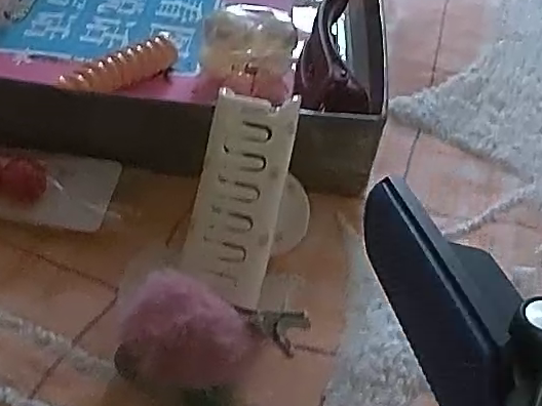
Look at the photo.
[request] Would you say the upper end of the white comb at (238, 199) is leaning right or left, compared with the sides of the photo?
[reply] Right.
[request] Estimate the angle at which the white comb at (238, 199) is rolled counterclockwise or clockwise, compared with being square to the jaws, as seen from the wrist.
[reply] 15 degrees clockwise.
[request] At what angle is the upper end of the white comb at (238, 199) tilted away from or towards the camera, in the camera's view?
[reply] 7 degrees away from the camera.
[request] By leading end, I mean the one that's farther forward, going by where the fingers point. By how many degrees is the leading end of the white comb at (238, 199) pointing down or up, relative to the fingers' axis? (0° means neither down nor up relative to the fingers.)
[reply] 54 degrees up.
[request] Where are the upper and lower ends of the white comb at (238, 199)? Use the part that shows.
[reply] (256, 92) and (216, 304)
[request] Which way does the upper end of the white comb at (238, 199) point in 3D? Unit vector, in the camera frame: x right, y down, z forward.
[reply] (0.16, -0.98, 0.12)
